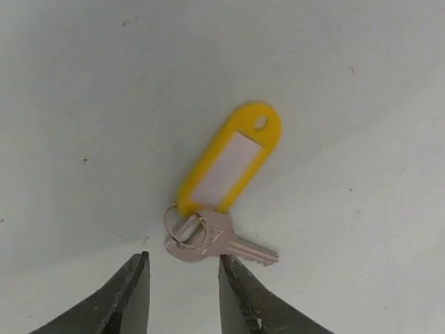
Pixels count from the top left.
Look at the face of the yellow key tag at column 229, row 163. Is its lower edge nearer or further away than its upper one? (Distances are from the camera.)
Further away.
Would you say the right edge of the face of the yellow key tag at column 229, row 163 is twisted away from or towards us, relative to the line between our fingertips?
Away from us.
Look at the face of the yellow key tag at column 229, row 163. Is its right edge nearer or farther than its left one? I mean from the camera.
Farther.
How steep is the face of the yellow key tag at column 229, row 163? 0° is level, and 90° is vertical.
2 degrees.
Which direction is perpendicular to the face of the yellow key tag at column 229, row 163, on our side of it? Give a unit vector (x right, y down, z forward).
x=0.41, y=0.45, z=-0.80
